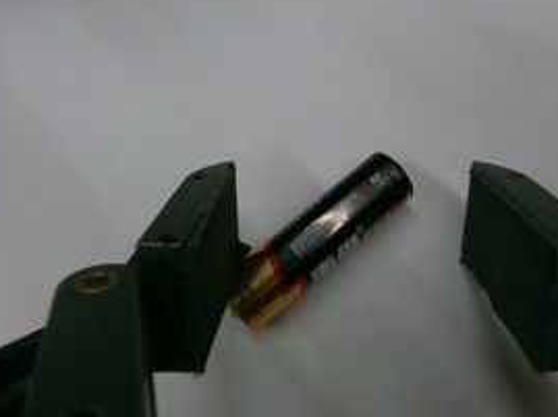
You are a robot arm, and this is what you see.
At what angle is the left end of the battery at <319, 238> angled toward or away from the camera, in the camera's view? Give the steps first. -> Ends: left <234, 313>; right <400, 166>
Axis, right to left (right, down, forward): x=-0.76, y=0.65, z=-0.05
Result: Toward the camera by 4 degrees.
